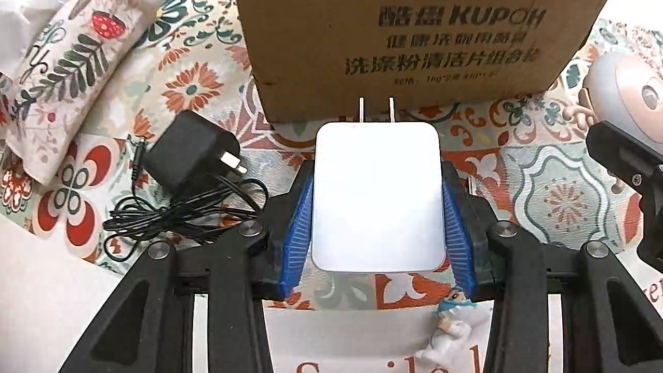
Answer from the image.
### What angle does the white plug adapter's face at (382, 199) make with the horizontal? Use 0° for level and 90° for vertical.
11 deg.

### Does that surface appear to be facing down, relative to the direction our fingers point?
No.

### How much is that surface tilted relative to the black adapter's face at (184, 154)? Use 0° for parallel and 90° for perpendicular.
12 deg.

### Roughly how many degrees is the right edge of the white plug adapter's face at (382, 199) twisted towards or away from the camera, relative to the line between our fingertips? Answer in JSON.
{"direction": "none", "degrees": 0}

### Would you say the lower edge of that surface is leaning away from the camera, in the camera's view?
No.

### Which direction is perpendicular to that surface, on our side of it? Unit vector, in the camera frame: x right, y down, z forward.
[-0.12, -0.21, -0.97]

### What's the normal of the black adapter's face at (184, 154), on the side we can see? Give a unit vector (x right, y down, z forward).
[-0.08, -0.41, -0.91]

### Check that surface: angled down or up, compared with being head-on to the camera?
Up.

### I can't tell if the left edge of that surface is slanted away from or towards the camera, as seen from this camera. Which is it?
Away.

